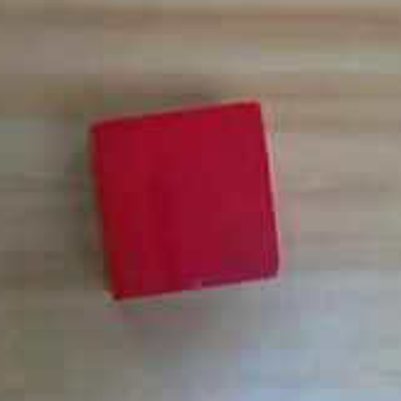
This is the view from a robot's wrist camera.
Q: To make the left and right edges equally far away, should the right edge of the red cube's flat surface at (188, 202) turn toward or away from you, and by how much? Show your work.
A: Normal (right, down, forward): x=0.11, y=-0.06, z=-0.99
Result: Turn it toward me by 5 deg
